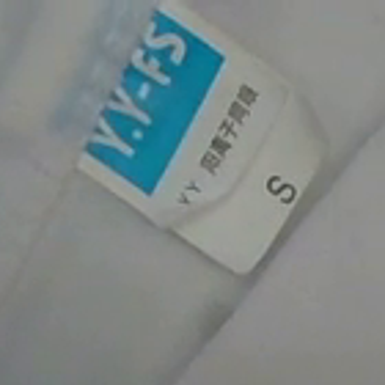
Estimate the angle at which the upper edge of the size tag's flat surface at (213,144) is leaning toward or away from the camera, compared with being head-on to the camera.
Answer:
Away by 9°
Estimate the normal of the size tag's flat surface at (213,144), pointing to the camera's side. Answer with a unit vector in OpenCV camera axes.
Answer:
x=0.01, y=-0.11, z=-0.99
